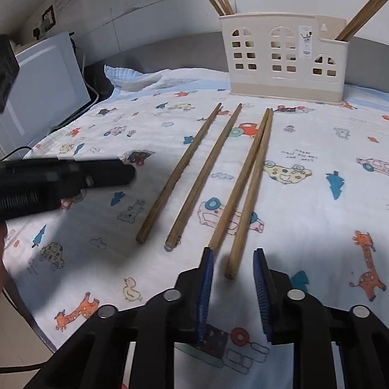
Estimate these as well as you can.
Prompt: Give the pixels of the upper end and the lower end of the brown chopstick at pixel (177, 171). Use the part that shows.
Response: (221, 103) and (138, 242)

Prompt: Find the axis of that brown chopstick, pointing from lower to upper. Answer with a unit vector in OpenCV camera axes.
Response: (0.33, -0.72, 0.61)

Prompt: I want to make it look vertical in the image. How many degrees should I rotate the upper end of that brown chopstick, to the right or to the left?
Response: Turn it left by 31°.

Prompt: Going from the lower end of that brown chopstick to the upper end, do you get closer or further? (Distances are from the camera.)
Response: Further.

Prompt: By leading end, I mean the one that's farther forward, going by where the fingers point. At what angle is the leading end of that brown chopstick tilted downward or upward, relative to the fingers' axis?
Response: Up by 34°.

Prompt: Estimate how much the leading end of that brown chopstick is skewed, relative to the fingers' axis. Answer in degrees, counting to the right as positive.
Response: 16

